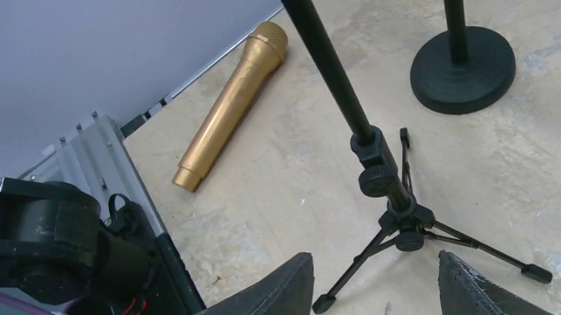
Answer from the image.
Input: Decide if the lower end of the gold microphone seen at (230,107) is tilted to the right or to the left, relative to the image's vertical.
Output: left
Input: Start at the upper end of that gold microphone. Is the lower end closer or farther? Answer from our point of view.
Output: closer
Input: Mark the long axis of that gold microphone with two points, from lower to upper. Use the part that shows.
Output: (182,187) and (280,26)
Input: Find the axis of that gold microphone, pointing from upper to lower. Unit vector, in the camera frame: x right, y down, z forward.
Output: [-0.48, 0.85, -0.21]
